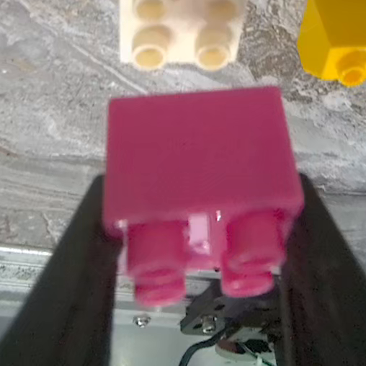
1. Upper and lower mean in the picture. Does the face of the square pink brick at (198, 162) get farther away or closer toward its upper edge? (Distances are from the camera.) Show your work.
Normal (right, down, forward): [0.01, -0.36, -0.93]
Result: Farther away
